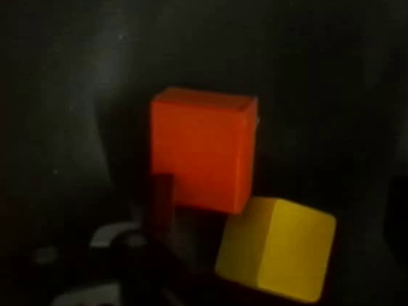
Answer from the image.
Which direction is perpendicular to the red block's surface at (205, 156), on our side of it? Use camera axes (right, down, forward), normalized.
(-0.29, 0.26, -0.92)
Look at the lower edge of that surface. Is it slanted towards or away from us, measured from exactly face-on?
Away from us.
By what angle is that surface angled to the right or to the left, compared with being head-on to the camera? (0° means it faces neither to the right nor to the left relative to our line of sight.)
17 degrees to the left.
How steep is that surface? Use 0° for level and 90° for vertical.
21 degrees.
